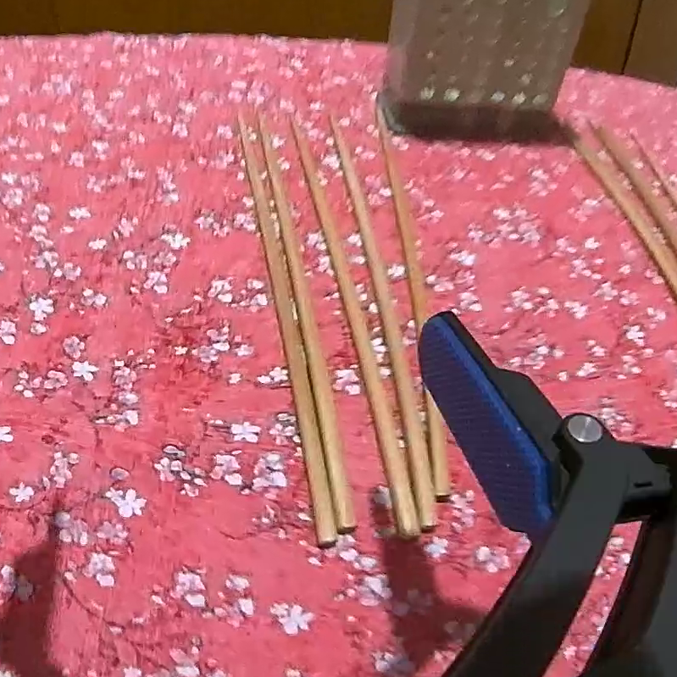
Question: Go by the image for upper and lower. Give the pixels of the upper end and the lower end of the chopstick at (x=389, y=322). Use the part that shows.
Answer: (x=332, y=116) and (x=429, y=528)

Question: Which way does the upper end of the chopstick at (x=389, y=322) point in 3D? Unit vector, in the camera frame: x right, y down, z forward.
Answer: x=-0.14, y=-0.83, z=0.54

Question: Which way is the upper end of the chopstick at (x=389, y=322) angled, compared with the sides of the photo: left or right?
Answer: Left

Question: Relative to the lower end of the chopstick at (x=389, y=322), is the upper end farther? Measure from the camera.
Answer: Yep

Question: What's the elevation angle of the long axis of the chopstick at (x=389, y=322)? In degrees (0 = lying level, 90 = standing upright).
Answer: 1°

